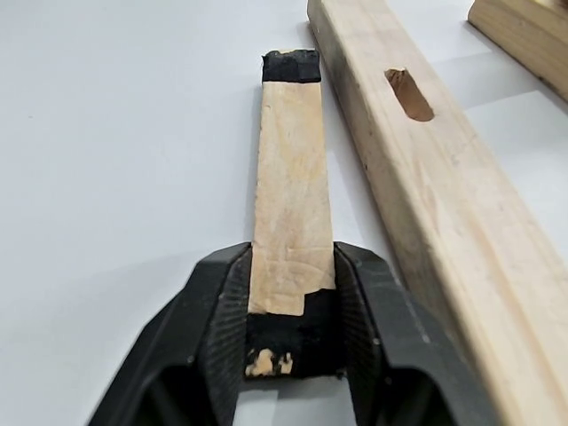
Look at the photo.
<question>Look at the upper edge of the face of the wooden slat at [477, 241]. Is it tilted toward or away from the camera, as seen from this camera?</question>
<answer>Away</answer>
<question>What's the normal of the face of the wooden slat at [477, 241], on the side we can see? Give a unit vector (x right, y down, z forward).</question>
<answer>[0.00, -0.57, -0.82]</answer>
